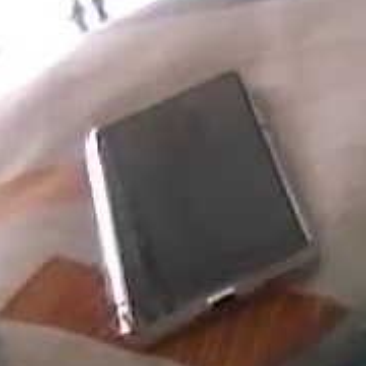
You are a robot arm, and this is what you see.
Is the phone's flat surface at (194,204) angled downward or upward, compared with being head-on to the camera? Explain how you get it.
Normal (right, down, forward): [-0.32, -0.81, -0.50]
Result: Up.
